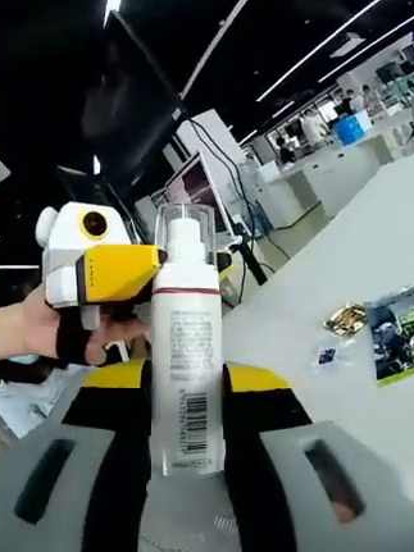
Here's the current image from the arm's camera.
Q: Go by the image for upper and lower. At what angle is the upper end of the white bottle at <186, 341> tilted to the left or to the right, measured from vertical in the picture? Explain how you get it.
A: Ends: upper <187, 205>; lower <185, 475>
Result: 0 degrees
